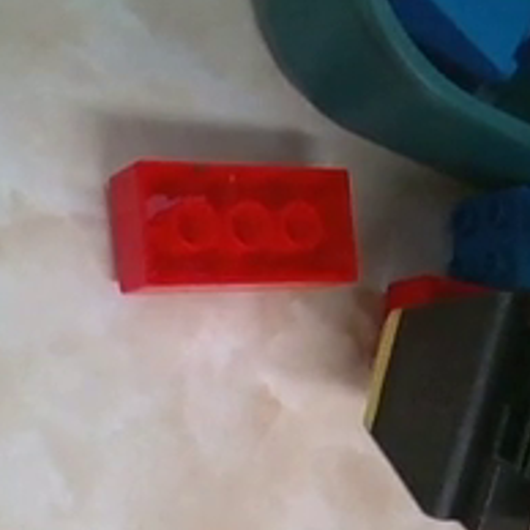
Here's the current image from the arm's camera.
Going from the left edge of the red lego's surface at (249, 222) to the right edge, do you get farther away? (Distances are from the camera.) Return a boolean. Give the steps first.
Normal (right, down, forward): [0.51, -0.08, -0.86]
Result: True
